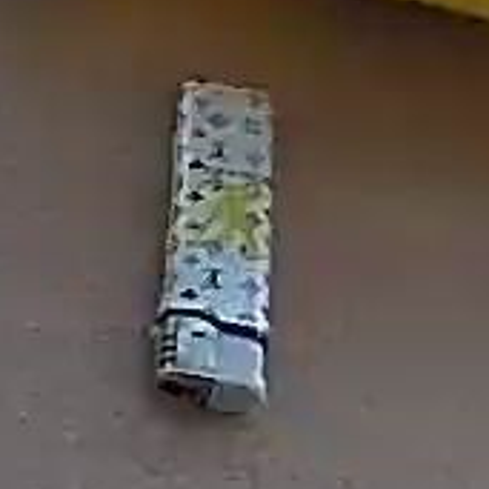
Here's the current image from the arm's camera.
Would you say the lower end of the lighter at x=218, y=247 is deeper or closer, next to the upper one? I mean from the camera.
Closer
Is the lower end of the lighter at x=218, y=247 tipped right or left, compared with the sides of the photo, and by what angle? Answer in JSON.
{"direction": "left", "degrees": 3}
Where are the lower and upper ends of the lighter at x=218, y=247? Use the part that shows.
x=208, y=411 and x=225, y=82
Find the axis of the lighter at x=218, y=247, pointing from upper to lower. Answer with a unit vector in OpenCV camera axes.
x=-0.03, y=0.78, z=-0.62
